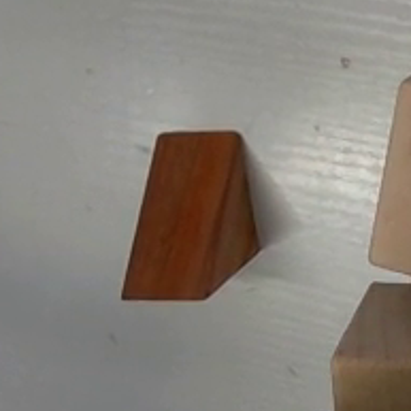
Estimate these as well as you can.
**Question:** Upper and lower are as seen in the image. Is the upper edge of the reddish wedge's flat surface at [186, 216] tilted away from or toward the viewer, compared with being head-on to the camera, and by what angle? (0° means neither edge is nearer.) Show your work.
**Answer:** Normal (right, down, forward): [-0.39, -0.47, -0.79]
Result: 30° away

